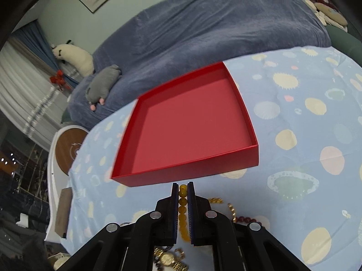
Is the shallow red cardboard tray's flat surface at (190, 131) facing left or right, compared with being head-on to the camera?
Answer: left
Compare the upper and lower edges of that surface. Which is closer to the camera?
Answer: the lower edge
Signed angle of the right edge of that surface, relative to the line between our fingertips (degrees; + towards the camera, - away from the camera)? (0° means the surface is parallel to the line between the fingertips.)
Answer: 27
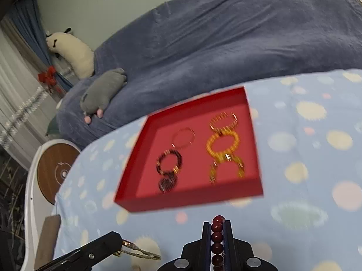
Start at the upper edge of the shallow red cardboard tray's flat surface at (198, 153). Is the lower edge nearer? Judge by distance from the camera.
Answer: yes
